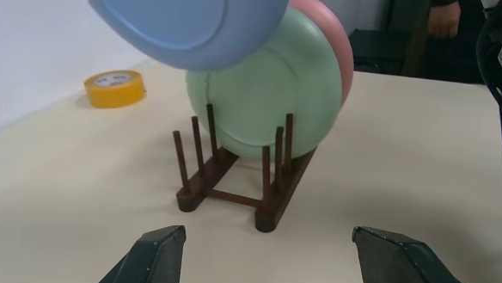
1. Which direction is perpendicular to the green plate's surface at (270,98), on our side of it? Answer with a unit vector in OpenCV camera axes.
(-0.30, 0.41, -0.86)
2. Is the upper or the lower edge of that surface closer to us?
Upper.
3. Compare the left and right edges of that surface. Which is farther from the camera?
Left.
